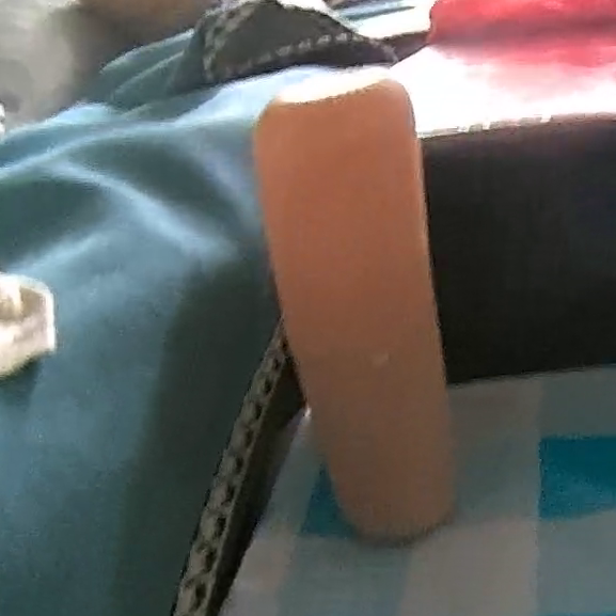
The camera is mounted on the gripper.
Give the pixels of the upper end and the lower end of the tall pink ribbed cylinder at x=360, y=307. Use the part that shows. x=345, y=72 and x=400, y=541
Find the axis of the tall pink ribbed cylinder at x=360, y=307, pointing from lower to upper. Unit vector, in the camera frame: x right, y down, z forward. (-0.19, -0.91, -0.38)
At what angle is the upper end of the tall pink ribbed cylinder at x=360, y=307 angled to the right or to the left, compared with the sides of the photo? 7 deg left.
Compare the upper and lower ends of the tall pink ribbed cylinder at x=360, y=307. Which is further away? Lower.
